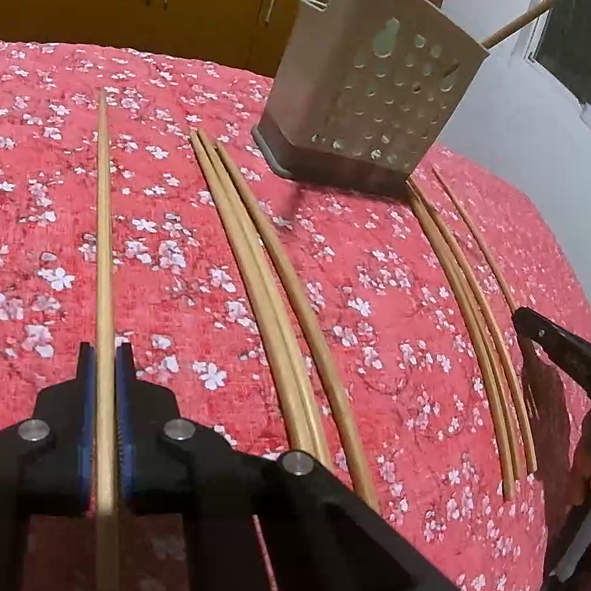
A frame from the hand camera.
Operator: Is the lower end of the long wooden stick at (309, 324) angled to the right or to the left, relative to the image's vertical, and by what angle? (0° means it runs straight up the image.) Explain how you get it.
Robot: Ends: lower (371, 514); upper (217, 143)
Result: 23° to the right
